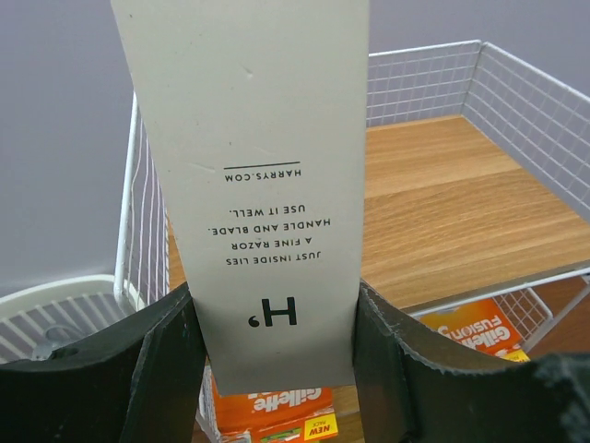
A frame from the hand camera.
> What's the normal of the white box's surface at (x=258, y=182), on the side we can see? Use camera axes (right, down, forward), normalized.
[0.05, 0.47, -0.88]
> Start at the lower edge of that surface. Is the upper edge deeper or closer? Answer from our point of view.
Closer
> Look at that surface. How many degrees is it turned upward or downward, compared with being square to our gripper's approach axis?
20° up
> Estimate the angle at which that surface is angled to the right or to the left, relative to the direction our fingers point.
3° right
